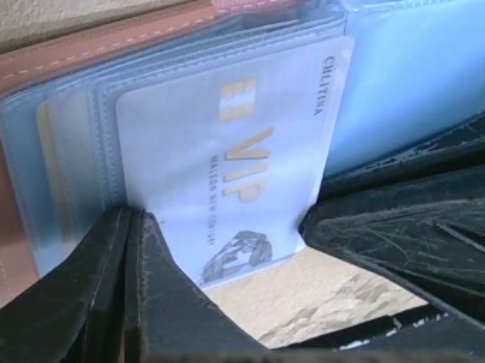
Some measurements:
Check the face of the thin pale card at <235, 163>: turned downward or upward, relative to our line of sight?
Downward.
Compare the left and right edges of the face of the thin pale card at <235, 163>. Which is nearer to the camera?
The left edge.
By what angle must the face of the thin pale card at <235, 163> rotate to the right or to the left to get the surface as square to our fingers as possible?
Turn it 19° to the left.
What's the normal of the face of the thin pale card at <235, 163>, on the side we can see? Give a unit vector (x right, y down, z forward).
(0.41, 0.70, -0.58)
